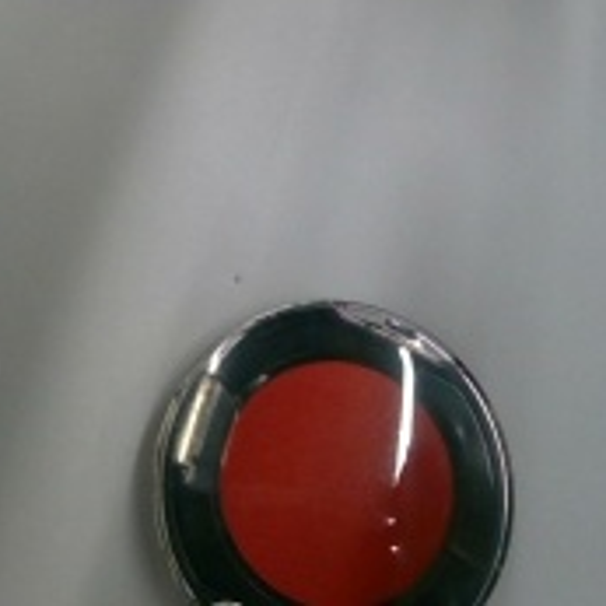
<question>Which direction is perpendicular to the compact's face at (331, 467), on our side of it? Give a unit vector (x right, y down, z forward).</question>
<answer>x=0.11, y=-0.30, z=-0.95</answer>
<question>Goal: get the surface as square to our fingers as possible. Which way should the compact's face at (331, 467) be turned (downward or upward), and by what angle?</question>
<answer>turn it down by 44°</answer>
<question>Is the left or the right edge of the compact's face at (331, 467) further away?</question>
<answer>right</answer>
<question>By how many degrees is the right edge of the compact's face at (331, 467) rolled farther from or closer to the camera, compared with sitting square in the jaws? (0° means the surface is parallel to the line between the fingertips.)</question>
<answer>farther by 5°</answer>
